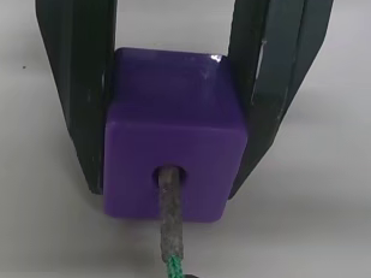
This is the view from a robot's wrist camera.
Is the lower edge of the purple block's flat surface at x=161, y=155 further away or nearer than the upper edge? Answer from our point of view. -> further away
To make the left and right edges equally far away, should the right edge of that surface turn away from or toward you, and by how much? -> turn it 1° toward me
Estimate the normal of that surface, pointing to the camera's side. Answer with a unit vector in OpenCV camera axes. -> x=0.05, y=0.59, z=-0.81
